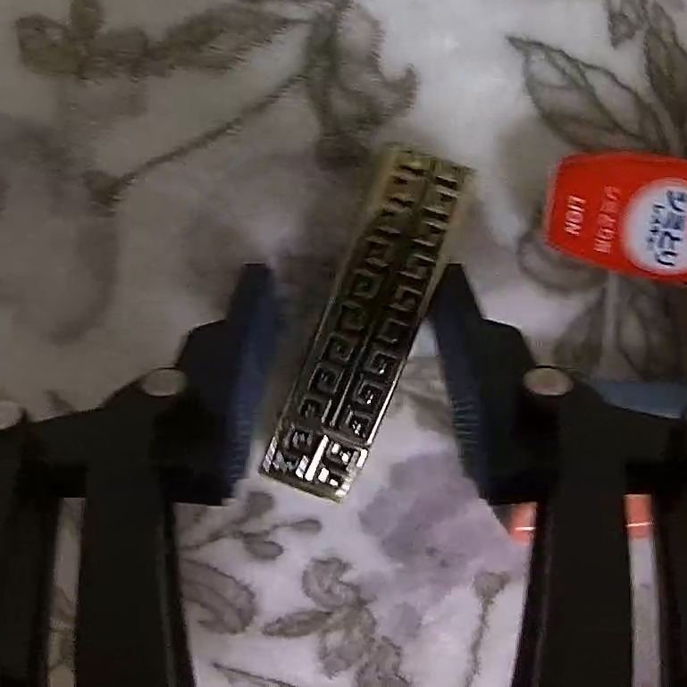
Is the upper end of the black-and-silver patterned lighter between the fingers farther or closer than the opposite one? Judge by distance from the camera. closer
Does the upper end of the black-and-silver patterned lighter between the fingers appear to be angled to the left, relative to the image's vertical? no
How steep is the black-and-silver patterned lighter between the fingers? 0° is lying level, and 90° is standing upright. 2 degrees
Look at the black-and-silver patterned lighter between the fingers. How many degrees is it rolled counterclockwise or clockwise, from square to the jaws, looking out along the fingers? clockwise by 23 degrees
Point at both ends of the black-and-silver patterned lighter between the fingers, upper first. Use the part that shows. 434,156 and 303,490
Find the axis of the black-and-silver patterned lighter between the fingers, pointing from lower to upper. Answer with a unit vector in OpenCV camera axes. x=0.36, y=-0.92, z=-0.17
